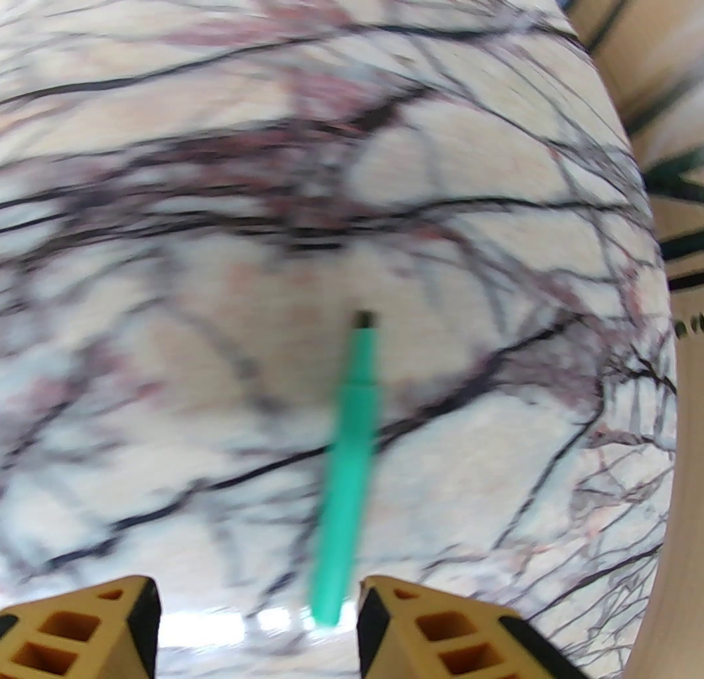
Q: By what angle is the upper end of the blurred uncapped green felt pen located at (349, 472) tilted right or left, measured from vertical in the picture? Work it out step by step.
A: Ends: upper (369, 311); lower (320, 627)
Result: 9° right.
